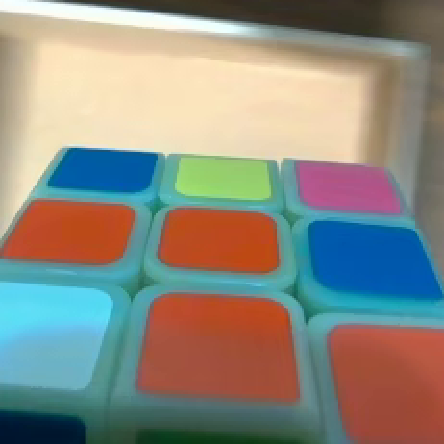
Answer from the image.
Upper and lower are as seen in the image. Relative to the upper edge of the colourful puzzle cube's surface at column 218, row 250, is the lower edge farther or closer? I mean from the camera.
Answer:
Closer
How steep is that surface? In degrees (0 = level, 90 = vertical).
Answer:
66 deg
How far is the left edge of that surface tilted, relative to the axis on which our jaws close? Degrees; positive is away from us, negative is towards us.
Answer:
-2
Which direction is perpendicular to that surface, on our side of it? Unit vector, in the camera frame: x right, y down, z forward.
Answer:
[0.05, -0.84, -0.54]
